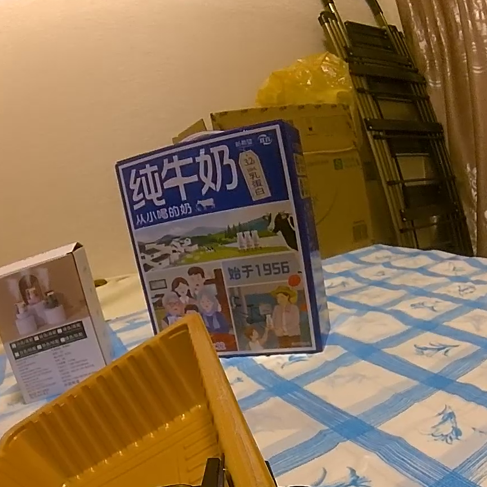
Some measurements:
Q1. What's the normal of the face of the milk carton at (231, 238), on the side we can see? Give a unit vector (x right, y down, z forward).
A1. (-0.30, 0.15, -0.94)

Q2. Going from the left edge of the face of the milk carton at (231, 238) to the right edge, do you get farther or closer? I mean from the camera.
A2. closer

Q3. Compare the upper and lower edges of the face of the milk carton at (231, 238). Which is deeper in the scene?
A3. lower

